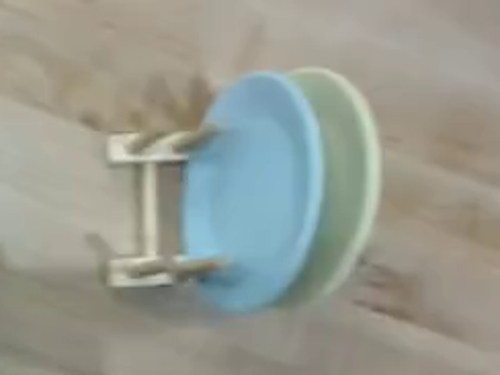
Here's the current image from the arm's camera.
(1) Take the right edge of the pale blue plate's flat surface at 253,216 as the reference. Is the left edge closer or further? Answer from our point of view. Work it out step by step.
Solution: Normal (right, down, forward): (-0.84, -0.12, -0.53)
Result: Further
